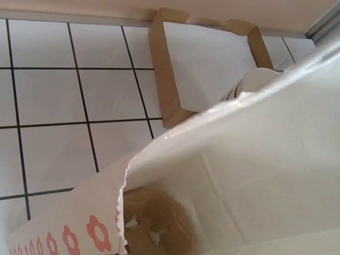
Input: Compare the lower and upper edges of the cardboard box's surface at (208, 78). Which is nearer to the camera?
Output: lower
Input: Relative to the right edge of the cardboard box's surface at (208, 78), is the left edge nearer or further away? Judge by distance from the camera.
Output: nearer
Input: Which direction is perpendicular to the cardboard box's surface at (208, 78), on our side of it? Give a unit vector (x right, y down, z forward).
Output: [0.44, -0.44, -0.78]
